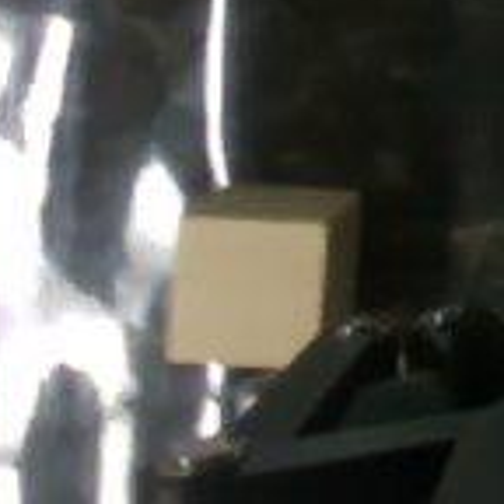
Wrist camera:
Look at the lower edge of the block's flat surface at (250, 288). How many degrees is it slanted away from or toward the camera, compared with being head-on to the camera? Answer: away by 13 degrees
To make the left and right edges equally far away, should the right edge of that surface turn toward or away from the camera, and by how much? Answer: turn it away from the camera by 21 degrees
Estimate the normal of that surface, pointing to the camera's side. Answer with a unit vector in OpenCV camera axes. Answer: [-0.35, 0.19, -0.92]
